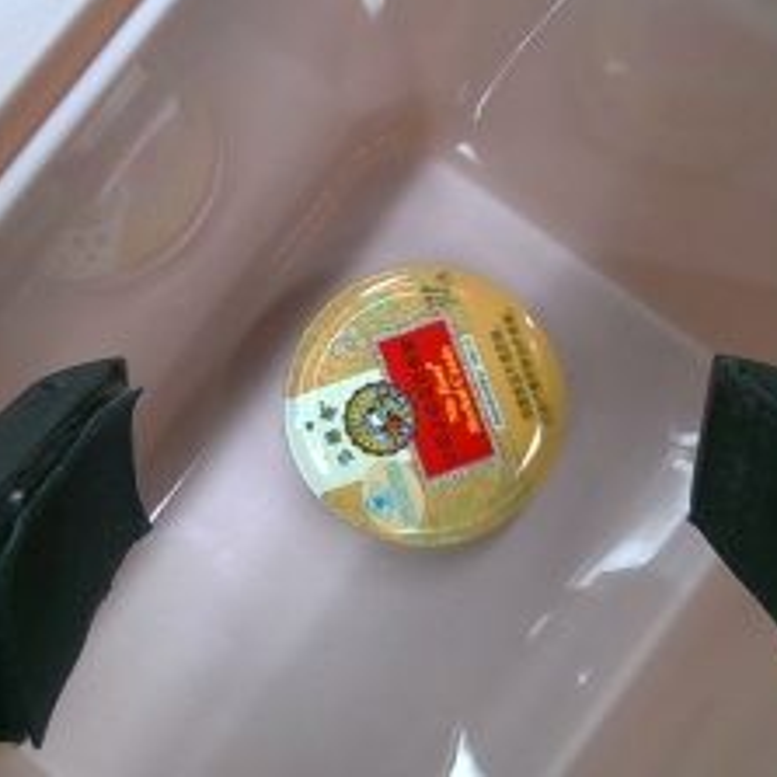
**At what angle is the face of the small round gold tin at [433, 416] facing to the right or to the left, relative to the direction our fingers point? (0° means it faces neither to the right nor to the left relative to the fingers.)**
Left by 1°.

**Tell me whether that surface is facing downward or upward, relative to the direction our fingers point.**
Up.

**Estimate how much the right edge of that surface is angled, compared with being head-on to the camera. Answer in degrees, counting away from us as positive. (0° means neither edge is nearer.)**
7

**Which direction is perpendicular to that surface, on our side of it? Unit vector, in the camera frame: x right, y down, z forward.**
[0.06, -0.02, -1.00]

